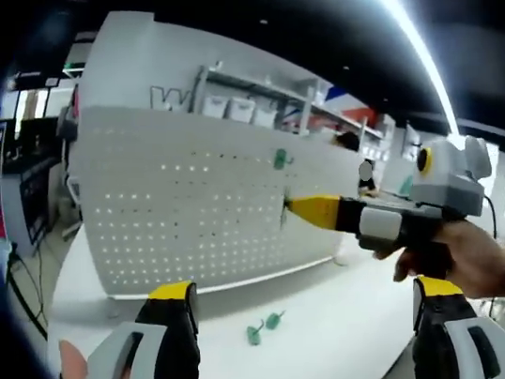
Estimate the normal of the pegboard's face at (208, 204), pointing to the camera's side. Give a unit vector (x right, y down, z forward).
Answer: [0.44, 0.29, -0.85]
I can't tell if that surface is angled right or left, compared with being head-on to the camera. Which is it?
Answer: right
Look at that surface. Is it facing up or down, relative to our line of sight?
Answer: down
